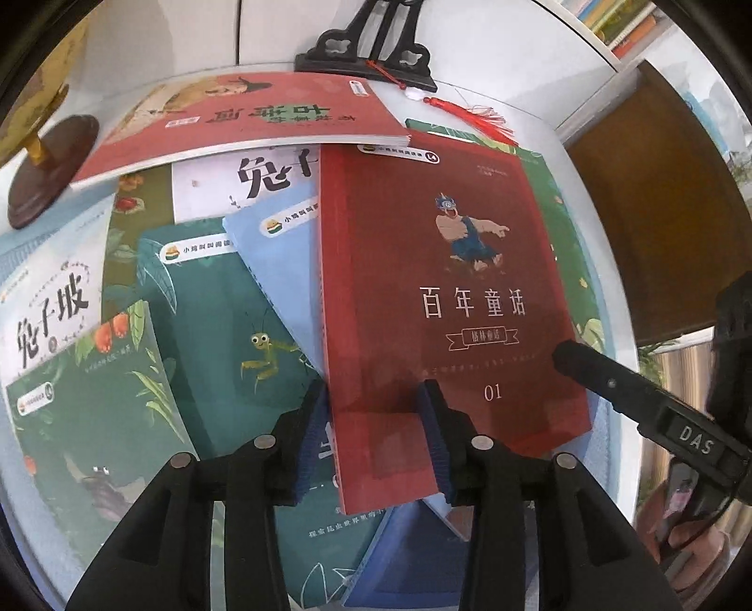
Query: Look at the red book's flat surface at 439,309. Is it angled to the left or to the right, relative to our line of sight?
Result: Right
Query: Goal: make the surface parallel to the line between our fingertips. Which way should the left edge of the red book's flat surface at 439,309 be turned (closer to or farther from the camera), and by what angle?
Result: Turn it farther from the camera by 14 deg
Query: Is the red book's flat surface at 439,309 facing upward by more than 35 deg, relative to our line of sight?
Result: No
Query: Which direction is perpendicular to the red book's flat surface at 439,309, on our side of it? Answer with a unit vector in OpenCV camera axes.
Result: [0.28, -0.30, -0.91]
